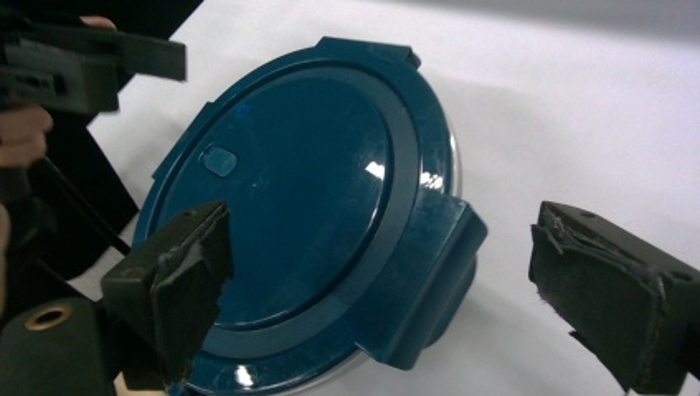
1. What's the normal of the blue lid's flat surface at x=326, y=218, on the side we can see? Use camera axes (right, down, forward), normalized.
[-0.43, -0.40, -0.81]
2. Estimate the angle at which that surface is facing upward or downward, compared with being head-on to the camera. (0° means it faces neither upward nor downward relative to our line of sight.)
24° upward.
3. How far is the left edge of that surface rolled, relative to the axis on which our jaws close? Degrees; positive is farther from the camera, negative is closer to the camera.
26
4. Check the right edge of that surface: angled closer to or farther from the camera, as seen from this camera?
Closer to the camera.
